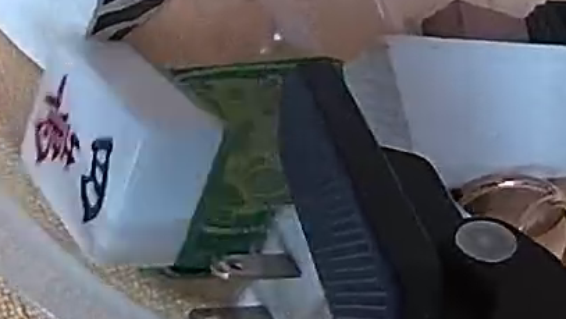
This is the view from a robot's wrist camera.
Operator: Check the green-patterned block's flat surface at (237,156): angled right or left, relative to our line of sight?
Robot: right
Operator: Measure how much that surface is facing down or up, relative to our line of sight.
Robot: up by 27°
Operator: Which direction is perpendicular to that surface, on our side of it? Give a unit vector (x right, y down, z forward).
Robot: (0.35, -0.44, -0.83)
